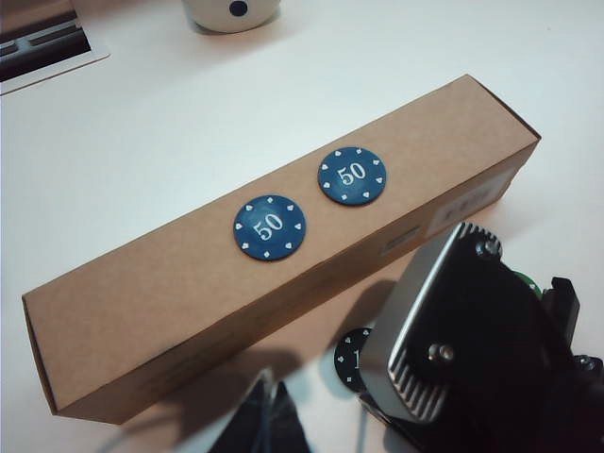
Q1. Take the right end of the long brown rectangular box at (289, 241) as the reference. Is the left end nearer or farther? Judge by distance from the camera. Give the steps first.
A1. Ends: left (36, 382); right (524, 110)
Axis, right to left (right, down, forward): x=-0.86, y=0.47, z=-0.20
Result: nearer

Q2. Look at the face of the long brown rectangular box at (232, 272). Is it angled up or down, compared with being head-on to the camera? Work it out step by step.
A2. Normal (right, down, forward): x=-0.03, y=-0.44, z=-0.90
Result: up

